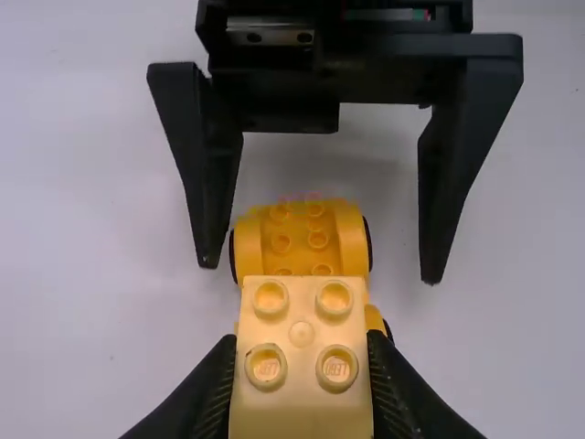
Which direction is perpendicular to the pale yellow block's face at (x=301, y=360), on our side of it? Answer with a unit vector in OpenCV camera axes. (-0.06, -0.57, -0.82)
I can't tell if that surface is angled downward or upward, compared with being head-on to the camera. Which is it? up
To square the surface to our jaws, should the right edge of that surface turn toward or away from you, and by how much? turn it 2 deg away from me
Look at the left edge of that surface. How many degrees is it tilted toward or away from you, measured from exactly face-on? 2 deg away
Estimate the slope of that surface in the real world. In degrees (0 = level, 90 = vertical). 3 deg
